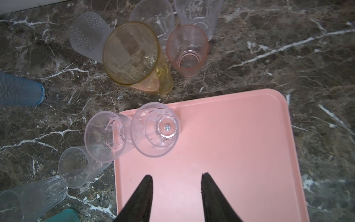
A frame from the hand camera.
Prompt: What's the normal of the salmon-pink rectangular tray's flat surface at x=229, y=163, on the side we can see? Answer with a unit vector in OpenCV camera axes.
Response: [-0.18, -0.07, -0.98]

